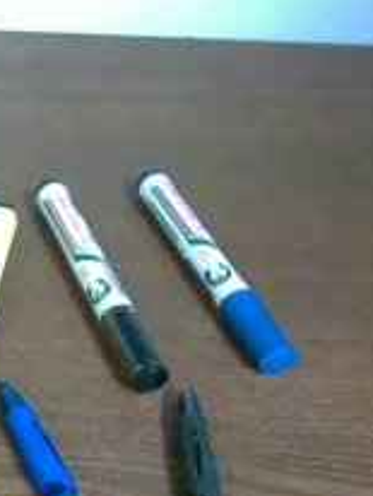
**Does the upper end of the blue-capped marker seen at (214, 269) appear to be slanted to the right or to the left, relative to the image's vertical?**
left

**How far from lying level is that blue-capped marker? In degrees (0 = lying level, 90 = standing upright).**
1°

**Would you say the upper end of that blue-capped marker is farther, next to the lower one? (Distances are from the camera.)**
yes

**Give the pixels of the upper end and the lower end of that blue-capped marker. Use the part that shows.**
(144, 173) and (286, 370)

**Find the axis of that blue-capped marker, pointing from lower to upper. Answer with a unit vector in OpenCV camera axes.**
x=-0.42, y=-0.62, z=0.67

